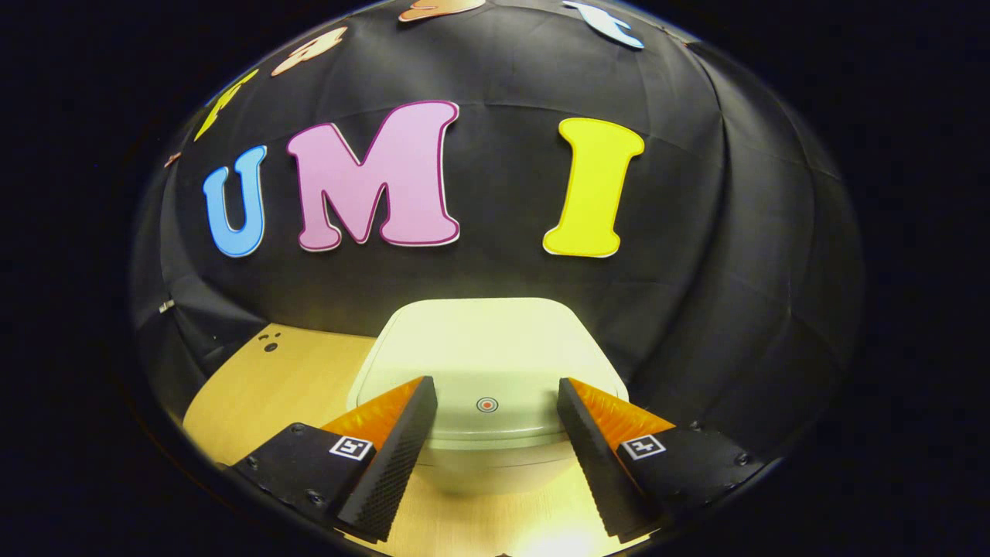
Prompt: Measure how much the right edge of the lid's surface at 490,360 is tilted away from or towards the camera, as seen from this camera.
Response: 3 degrees towards

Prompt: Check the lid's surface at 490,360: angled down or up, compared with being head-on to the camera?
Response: Up

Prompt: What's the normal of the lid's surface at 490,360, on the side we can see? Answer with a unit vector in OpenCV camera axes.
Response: x=-0.02, y=-0.92, z=-0.39

